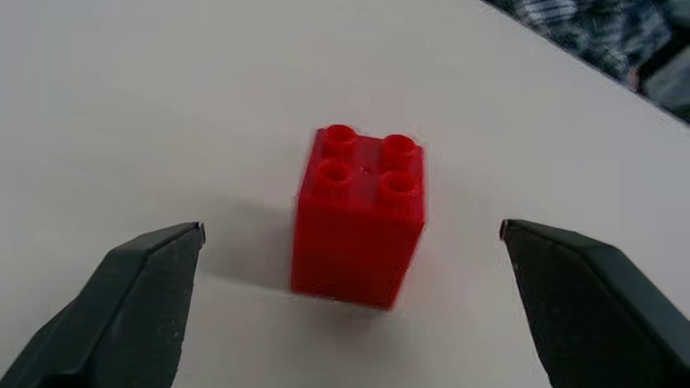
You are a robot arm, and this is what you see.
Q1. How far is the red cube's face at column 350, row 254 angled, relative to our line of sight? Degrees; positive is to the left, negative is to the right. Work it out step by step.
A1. Normal (right, down, forward): x=-0.12, y=0.64, z=-0.76
Result: 9

